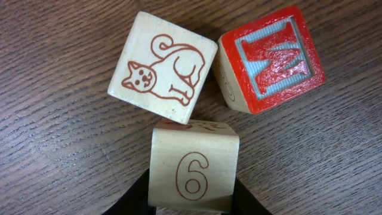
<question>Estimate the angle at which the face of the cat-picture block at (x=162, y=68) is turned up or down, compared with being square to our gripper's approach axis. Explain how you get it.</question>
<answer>Normal (right, down, forward): (0.06, 0.07, -1.00)
Fingers: (0.00, -0.42, 0.91)
Result: 21° up</answer>
